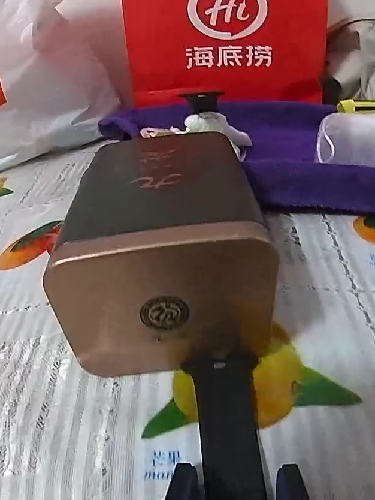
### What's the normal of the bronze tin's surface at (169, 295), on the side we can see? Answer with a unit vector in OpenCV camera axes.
(0.05, 0.53, -0.85)

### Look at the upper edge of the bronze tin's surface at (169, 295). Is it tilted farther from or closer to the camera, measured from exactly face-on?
Closer

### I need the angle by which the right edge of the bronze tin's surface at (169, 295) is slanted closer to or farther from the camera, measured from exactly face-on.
Farther by 2°

